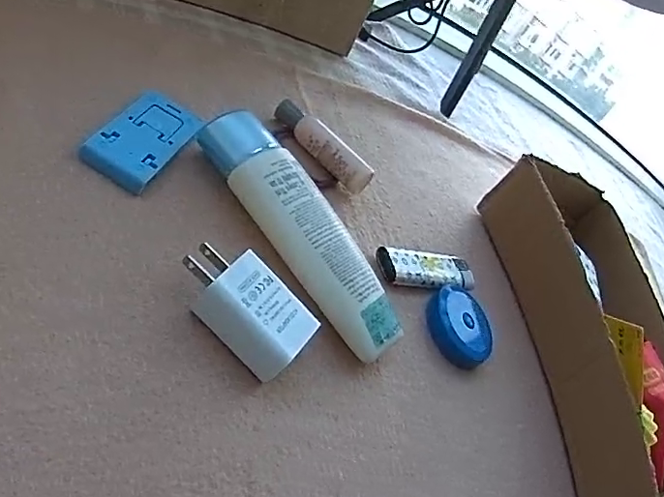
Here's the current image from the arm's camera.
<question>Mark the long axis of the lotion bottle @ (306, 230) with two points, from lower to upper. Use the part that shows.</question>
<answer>(386, 351) and (216, 116)</answer>
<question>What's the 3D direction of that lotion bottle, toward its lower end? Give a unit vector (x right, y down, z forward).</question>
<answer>(0.59, 0.80, -0.12)</answer>
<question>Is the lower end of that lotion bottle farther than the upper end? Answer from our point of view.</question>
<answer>no</answer>
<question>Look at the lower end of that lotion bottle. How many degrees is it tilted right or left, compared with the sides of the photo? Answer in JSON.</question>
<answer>{"direction": "right", "degrees": 36}</answer>
